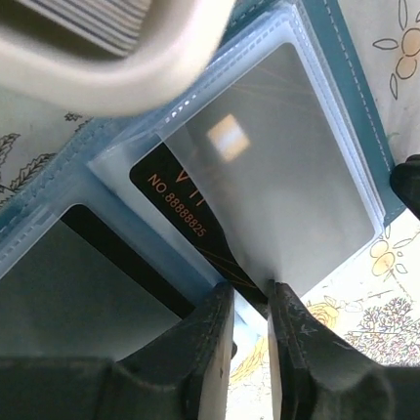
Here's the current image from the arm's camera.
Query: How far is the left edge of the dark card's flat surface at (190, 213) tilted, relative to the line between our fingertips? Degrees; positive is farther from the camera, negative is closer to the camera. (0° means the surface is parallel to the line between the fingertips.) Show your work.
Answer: Normal (right, down, forward): (0.36, 0.42, -0.83)
Line between the fingertips: (0.99, 0.00, -0.11)
Result: -27
